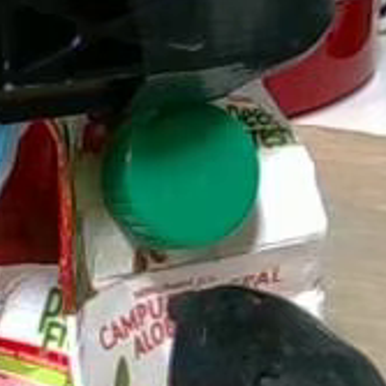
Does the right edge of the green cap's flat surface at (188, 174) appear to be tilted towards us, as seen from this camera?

no

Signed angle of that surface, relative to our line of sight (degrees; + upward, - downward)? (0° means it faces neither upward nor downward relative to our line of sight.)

2

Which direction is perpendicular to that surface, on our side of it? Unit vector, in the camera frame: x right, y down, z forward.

(0.54, -0.01, -0.84)

